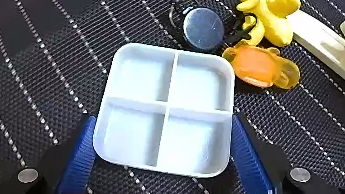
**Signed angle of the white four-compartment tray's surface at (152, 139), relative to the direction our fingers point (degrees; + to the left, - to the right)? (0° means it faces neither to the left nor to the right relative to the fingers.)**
-10

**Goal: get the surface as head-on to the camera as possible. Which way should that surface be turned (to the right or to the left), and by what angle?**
turn it 7° to the left

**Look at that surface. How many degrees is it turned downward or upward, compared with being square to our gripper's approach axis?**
39° upward

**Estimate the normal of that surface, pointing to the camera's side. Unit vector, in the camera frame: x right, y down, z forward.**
[0.18, -0.25, -0.95]

